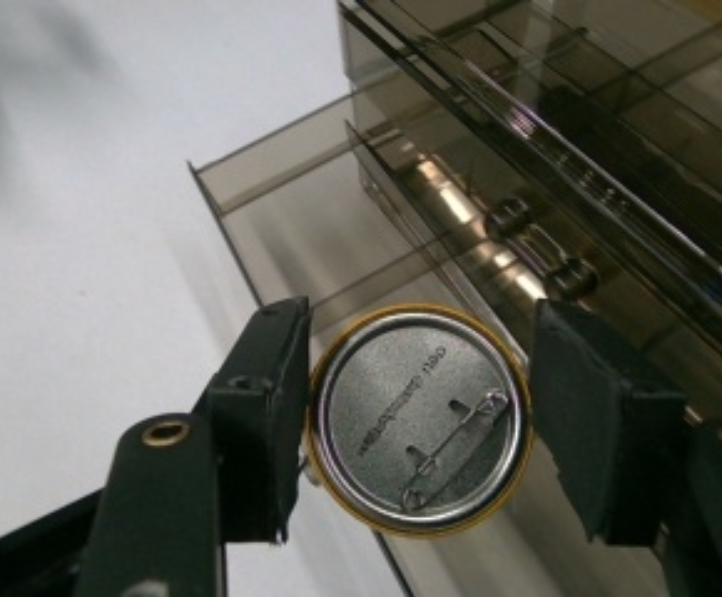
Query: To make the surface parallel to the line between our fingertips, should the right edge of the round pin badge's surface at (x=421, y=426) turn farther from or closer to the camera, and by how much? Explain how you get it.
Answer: Normal (right, down, forward): (-0.03, -0.30, -0.95)
Line between the fingertips: (1.00, 0.01, 0.00)
Result: turn it farther from the camera by 2 deg
